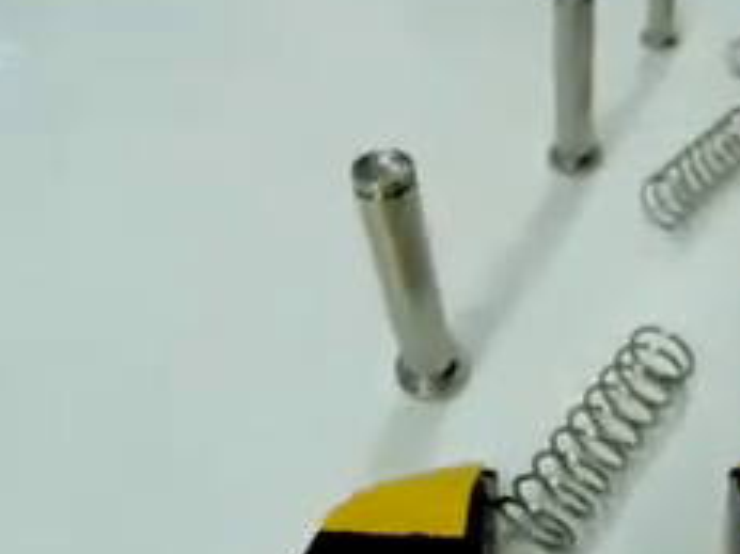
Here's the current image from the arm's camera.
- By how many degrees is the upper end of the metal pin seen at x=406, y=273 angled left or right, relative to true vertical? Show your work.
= Ends: upper x=378, y=150; lower x=439, y=395
Axis, lower to upper (right, down, forward): x=-0.21, y=-0.71, z=-0.67
Up: x=-0.19, y=-0.71, z=-0.68
Result: left by 1 deg
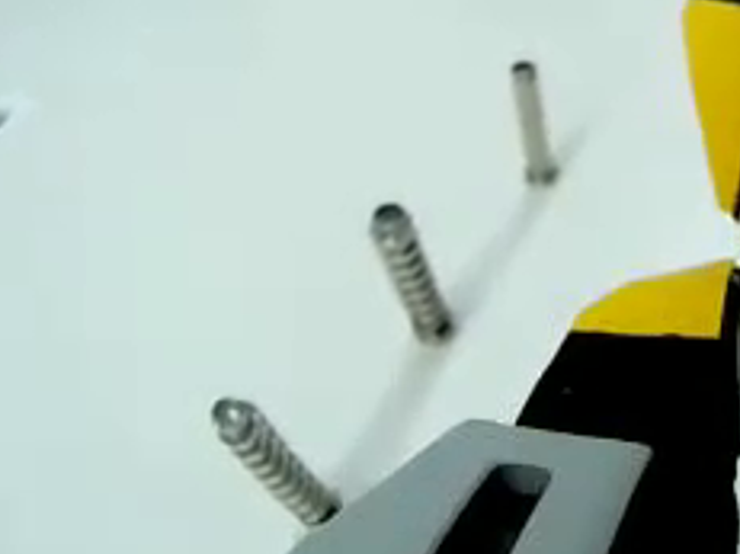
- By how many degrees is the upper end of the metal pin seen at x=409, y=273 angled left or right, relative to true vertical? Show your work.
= Ends: upper x=381, y=205; lower x=441, y=339
Axis, lower to upper (right, down, forward): x=-0.30, y=-0.66, z=-0.69
Up: x=-0.28, y=-0.67, z=-0.69
Result: left by 1 deg
